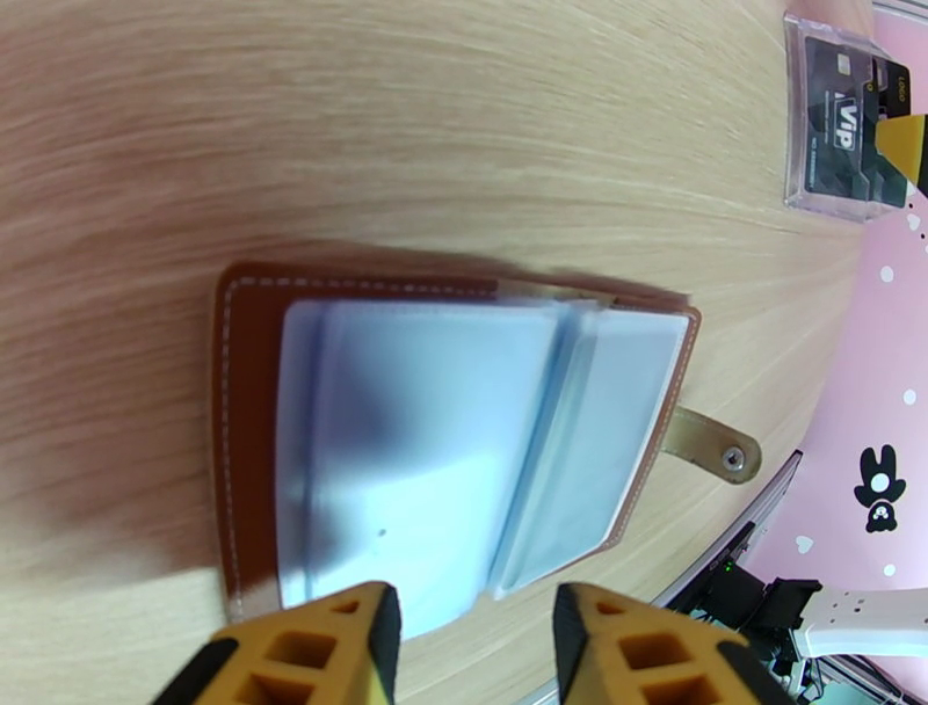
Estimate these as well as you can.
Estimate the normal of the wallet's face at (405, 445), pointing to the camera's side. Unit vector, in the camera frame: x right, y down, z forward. (0.55, 0.36, -0.76)
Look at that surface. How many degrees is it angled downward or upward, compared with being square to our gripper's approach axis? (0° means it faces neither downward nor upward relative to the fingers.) upward by 1 degree
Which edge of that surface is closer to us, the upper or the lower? the upper edge
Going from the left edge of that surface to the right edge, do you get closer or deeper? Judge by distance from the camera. deeper
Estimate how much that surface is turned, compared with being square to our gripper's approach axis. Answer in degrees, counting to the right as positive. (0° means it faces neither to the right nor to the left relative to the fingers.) 34
